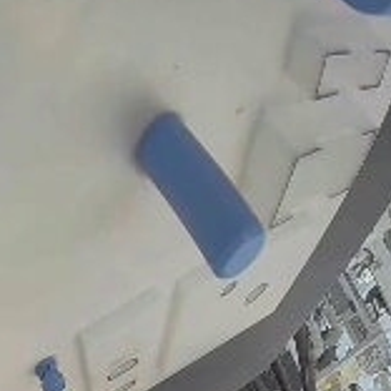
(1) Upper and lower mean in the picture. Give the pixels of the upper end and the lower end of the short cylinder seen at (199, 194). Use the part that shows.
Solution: (143, 132) and (250, 264)
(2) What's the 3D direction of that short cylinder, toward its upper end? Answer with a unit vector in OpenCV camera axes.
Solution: x=-0.65, y=-0.64, z=0.41
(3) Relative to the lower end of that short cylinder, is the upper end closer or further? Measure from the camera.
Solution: Further
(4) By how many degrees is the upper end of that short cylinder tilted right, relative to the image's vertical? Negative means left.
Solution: -39
